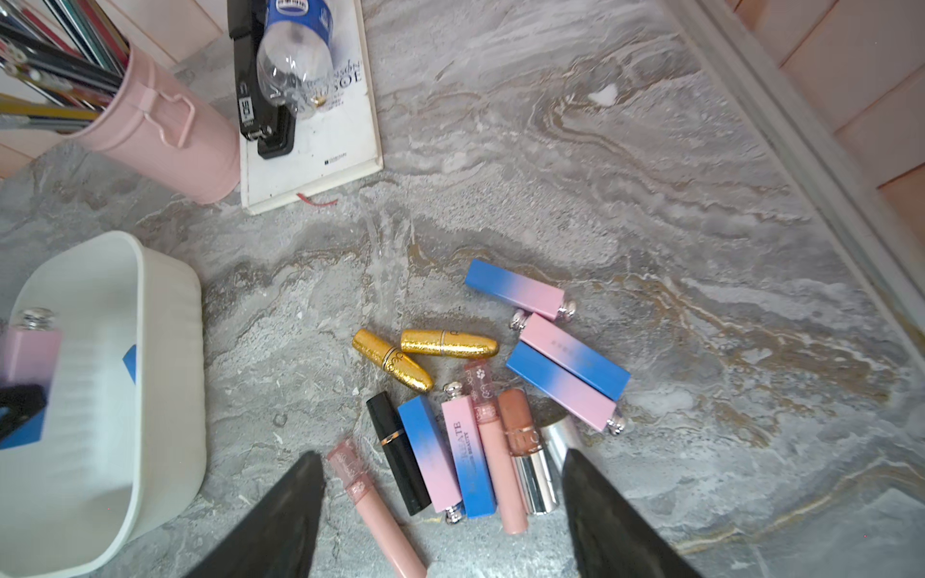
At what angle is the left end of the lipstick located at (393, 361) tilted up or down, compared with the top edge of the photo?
36 degrees up
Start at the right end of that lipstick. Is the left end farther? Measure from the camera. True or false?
True
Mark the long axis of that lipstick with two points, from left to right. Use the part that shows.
(355, 334) and (431, 389)
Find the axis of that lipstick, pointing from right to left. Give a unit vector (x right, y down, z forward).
[-0.84, -0.46, 0.27]
